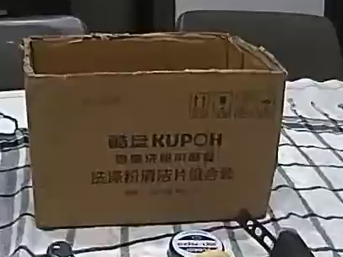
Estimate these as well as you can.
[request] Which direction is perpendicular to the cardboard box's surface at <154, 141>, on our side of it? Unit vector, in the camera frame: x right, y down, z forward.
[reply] x=0.21, y=0.41, z=-0.89
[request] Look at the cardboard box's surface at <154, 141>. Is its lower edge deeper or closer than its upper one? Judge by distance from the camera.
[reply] deeper
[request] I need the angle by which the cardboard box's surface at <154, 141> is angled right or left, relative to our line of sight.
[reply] 11 degrees right
